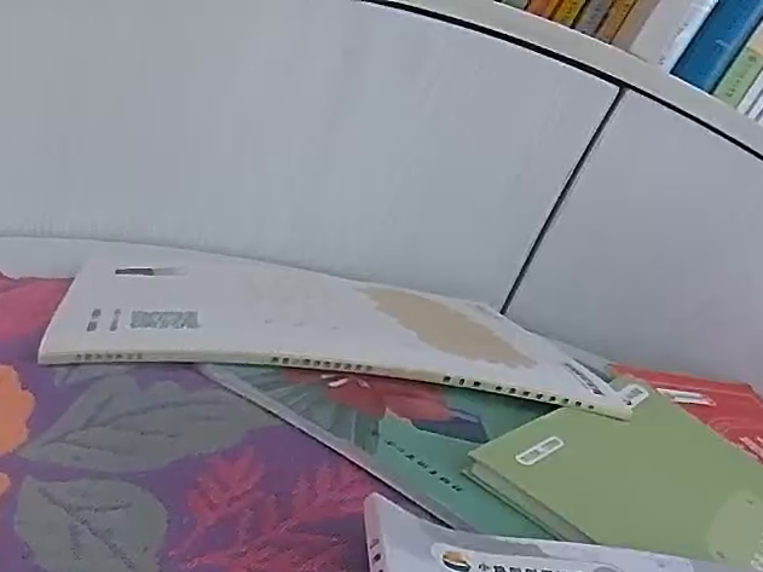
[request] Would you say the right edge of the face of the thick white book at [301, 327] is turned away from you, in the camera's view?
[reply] yes
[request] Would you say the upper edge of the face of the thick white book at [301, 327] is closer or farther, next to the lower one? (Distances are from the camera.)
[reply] farther
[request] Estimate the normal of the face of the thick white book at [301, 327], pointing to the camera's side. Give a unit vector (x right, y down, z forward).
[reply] x=0.24, y=-0.95, z=-0.19
